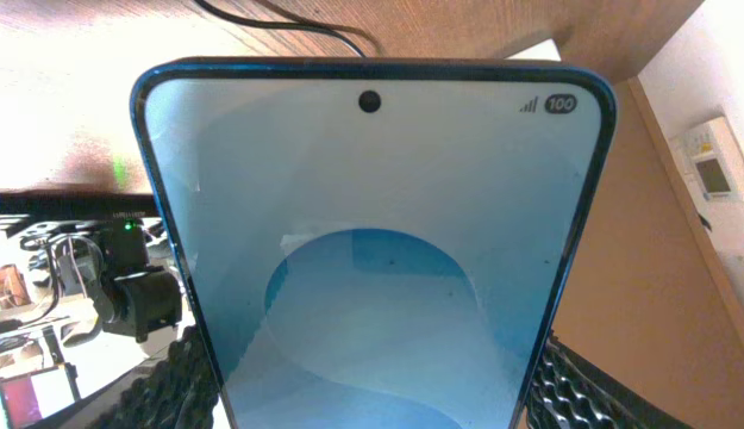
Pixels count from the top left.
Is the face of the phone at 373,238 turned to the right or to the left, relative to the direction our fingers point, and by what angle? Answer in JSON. {"direction": "left", "degrees": 1}
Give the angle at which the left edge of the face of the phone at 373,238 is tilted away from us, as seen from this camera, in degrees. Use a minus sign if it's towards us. 3
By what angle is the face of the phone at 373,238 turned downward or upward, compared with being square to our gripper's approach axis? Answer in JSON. {"direction": "down", "degrees": 2}
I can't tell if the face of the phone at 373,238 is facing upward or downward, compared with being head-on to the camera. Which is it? down
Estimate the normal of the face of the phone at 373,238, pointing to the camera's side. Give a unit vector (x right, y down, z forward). x=-0.05, y=0.46, z=-0.88
